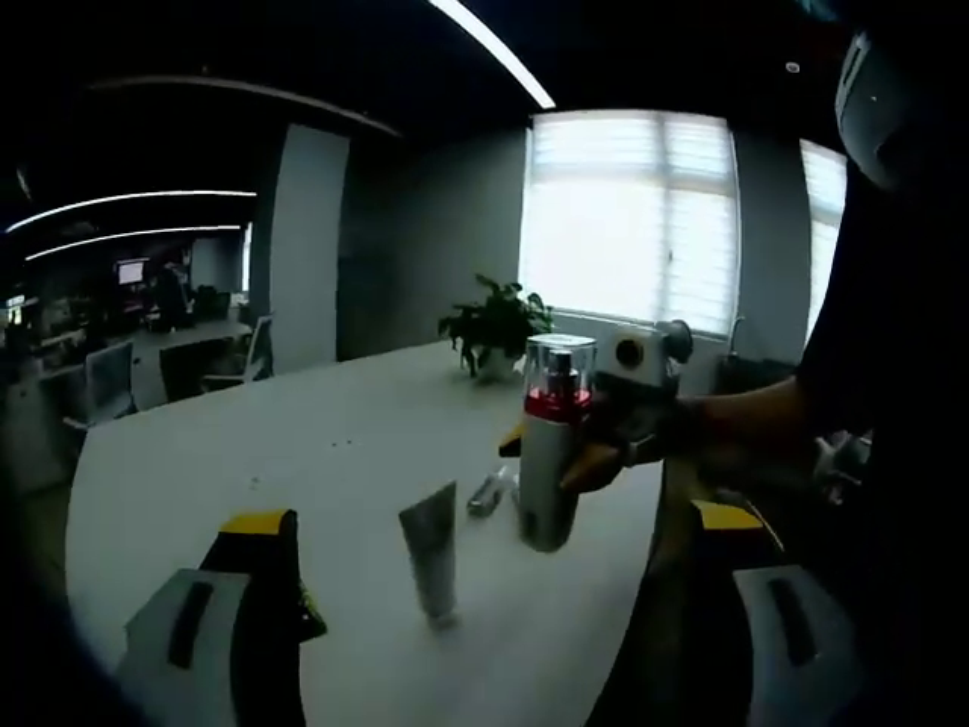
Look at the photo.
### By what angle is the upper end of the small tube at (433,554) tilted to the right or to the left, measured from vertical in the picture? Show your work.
Ends: upper (430,482); lower (438,624)
Result: to the left by 3 degrees

